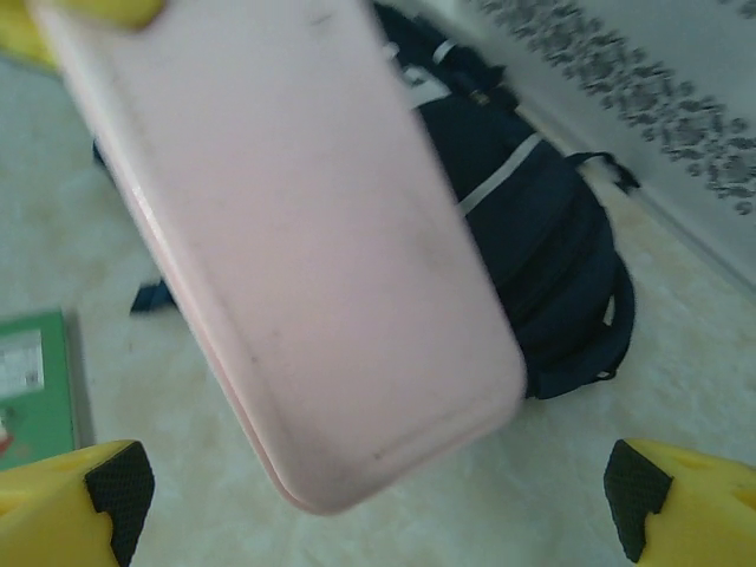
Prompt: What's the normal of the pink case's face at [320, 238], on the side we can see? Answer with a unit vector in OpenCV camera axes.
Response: x=0.19, y=-0.05, z=-0.98

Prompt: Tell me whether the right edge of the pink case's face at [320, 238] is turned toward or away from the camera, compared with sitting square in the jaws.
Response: away from the camera

